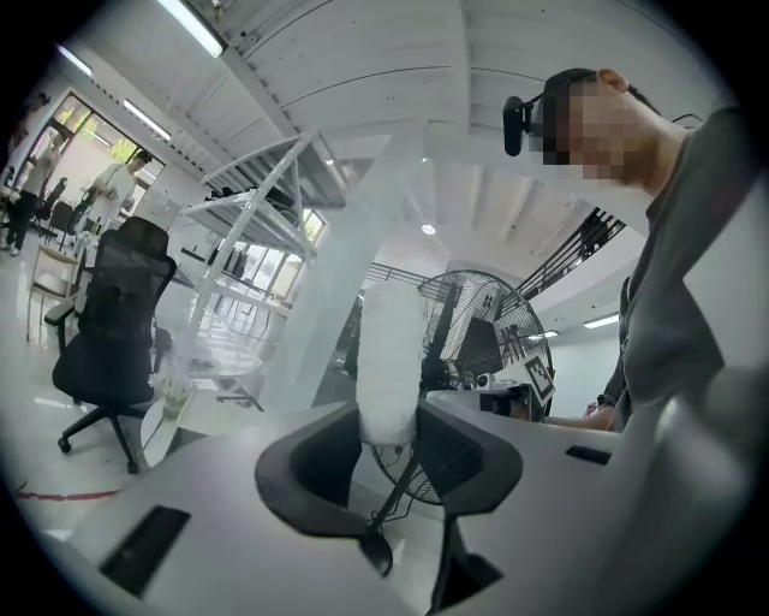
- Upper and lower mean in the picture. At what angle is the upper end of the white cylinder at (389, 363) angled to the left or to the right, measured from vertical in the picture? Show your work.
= Ends: upper (391, 279); lower (386, 454)
Result: right by 2 degrees
